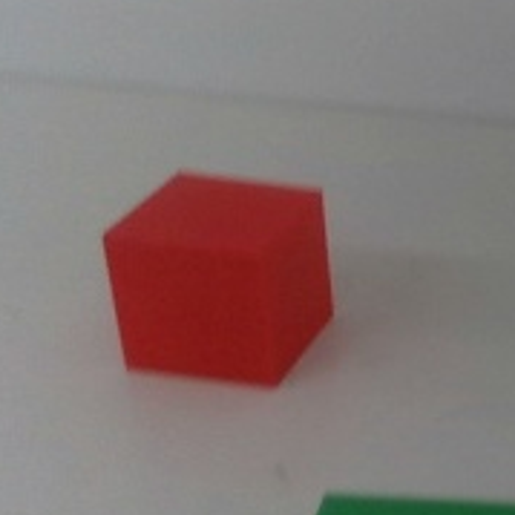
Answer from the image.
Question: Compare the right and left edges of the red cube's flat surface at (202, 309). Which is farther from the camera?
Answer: the left edge

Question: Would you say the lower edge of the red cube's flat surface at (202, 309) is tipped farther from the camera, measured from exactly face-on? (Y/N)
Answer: Y

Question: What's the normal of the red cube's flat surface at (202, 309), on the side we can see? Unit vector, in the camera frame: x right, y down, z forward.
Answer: [-0.37, 0.36, -0.86]

